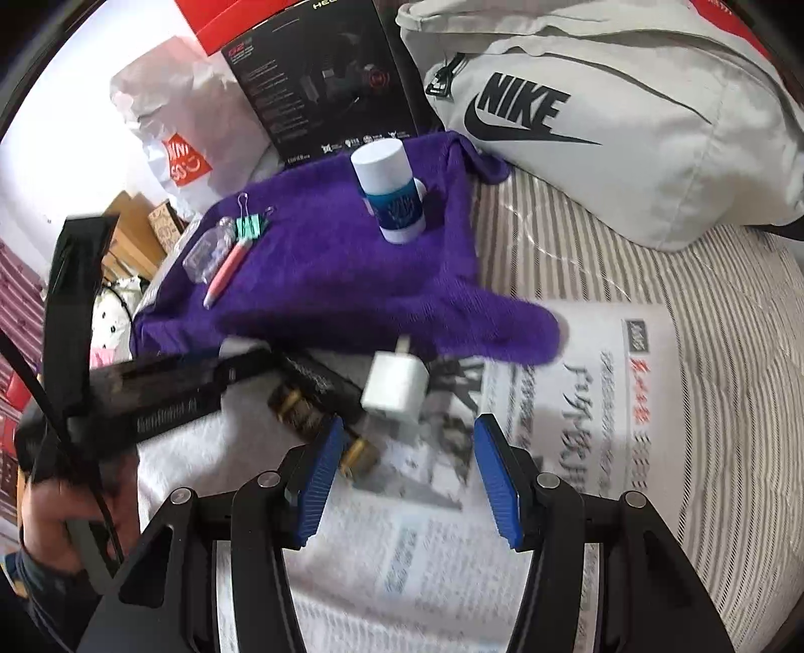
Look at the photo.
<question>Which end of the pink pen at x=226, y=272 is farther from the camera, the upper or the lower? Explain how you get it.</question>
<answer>Ends: upper x=249, y=238; lower x=205, y=308
Axis, lower to upper (right, down, forward): (0.28, -0.85, 0.44)
Result: Upper</answer>
